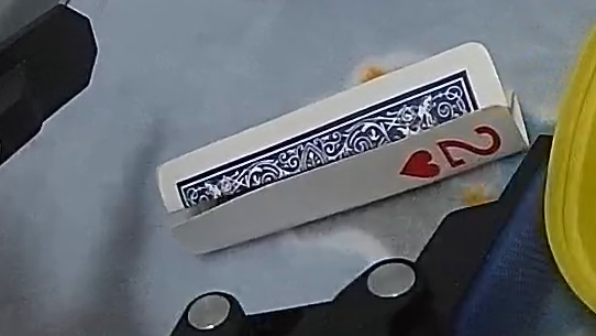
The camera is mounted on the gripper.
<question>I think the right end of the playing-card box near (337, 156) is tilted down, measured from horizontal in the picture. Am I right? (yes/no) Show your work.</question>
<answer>Ends: right (514, 91); left (165, 218)
Result: no</answer>
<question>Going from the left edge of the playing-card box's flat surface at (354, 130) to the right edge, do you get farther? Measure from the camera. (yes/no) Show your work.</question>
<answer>Normal (right, down, forward): x=-0.46, y=-0.04, z=-0.88
Result: no</answer>
